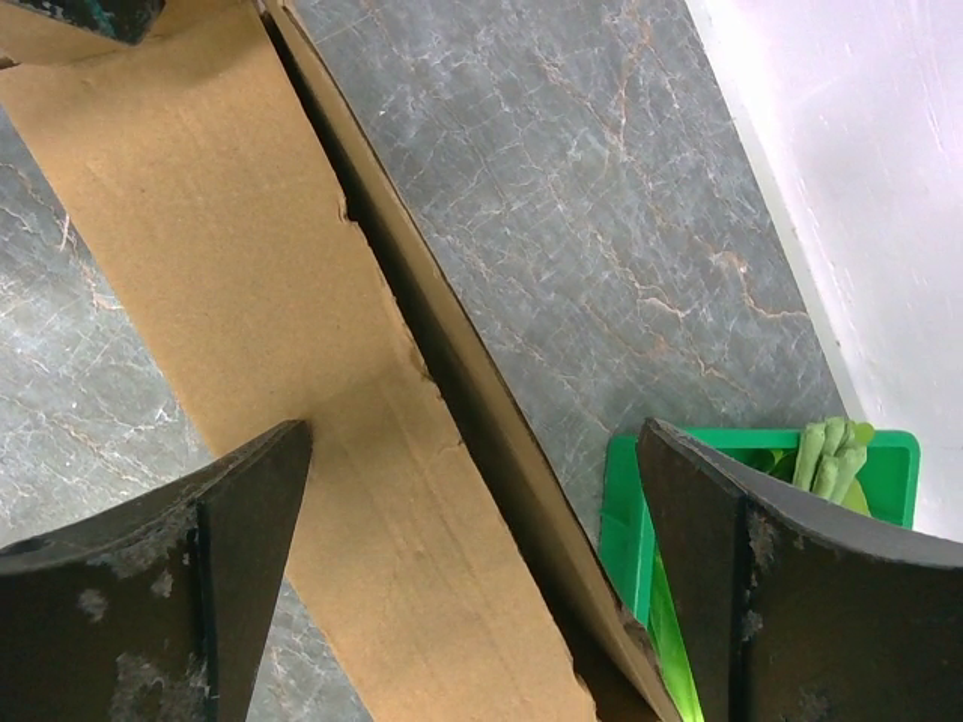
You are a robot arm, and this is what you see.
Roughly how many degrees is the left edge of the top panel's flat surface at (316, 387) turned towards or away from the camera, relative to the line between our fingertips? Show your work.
Normal (right, down, forward): [0.13, 0.17, -0.98]
Line between the fingertips: [1.00, -0.01, 0.01]
Result: towards by 7 degrees
